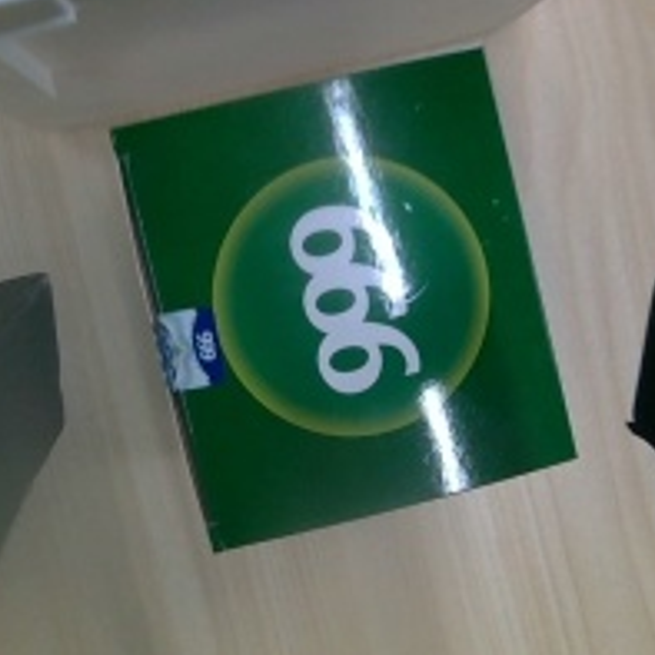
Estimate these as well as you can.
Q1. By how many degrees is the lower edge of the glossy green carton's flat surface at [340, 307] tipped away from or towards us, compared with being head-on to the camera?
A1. away by 4°

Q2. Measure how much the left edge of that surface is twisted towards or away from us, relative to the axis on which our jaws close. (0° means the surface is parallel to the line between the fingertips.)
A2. towards by 2°

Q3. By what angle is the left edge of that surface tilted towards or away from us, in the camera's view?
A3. towards by 6°

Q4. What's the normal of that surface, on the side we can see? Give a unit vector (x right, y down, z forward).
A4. [0.09, 0.10, -0.99]

